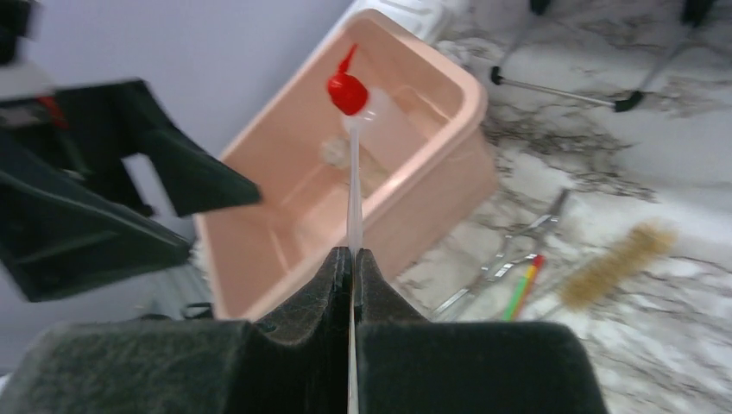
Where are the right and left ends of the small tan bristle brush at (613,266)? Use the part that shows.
(670,227) and (563,302)

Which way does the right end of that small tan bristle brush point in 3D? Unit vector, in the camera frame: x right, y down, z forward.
(0.74, -0.64, -0.20)

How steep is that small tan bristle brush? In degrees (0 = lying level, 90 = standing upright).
0 deg

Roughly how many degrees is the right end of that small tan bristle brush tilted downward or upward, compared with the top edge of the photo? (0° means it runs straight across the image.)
up by 35 deg

